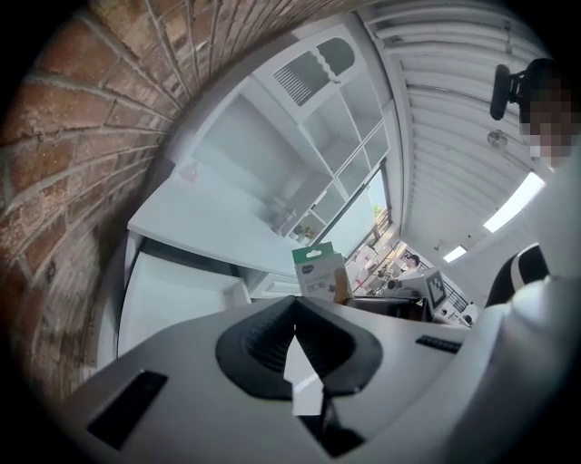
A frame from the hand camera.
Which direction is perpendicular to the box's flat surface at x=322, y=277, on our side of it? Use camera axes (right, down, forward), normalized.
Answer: (0.00, -0.22, -0.98)
